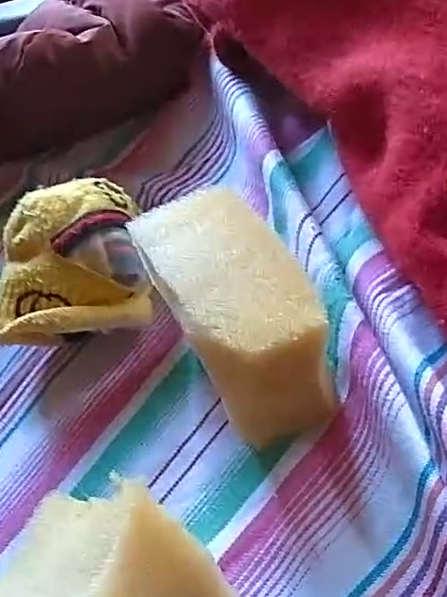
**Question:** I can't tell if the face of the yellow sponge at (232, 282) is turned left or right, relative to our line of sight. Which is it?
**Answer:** left

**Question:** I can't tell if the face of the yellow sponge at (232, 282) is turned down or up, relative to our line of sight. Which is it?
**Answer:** up

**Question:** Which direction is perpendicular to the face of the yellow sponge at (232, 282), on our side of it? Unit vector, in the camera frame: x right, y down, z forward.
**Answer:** (-0.34, -0.59, -0.73)

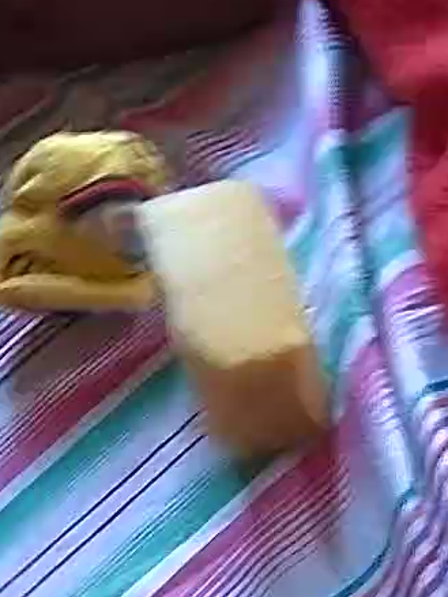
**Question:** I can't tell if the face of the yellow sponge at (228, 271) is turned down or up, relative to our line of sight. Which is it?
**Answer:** up

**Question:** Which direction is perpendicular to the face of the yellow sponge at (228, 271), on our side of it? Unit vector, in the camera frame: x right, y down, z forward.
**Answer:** (-0.31, -0.61, -0.73)

